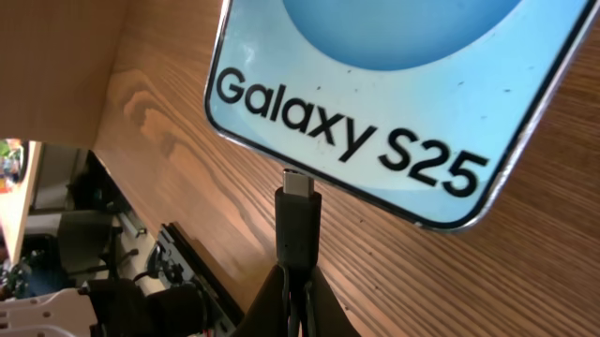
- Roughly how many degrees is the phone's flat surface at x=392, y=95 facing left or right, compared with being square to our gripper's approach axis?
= 24 deg left.
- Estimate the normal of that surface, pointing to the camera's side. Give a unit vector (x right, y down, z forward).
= [-0.39, 0.10, -0.91]
